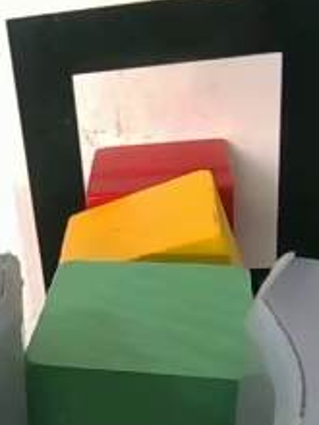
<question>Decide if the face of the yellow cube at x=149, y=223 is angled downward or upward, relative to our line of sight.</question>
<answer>up</answer>
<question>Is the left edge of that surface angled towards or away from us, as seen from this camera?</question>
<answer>away</answer>
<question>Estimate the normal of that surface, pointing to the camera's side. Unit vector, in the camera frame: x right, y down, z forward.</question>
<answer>(-0.32, -0.81, -0.49)</answer>
